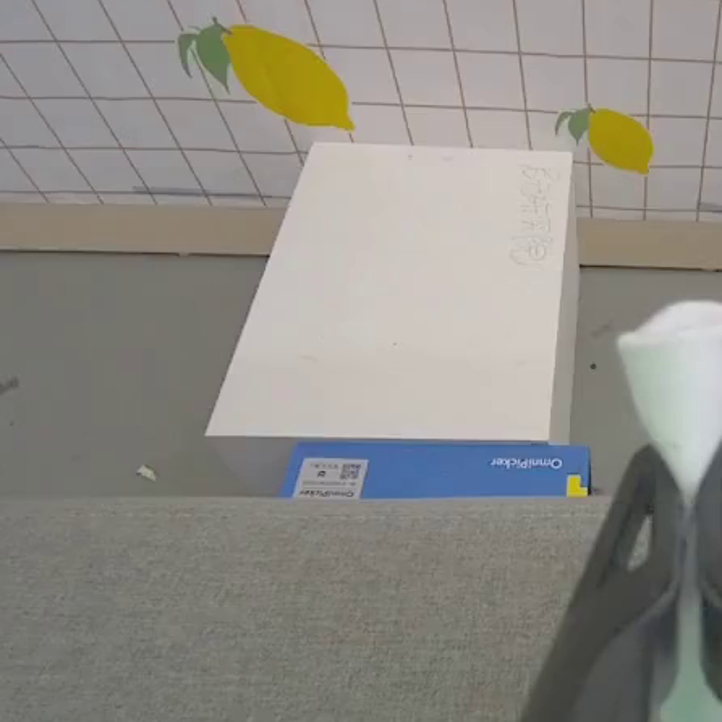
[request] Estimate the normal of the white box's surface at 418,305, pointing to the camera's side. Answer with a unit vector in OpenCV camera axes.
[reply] [-0.25, -0.59, -0.77]
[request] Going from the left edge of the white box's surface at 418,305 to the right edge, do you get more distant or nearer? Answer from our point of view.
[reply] Nearer
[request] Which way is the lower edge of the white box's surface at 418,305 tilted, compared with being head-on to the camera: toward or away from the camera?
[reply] Toward the camera
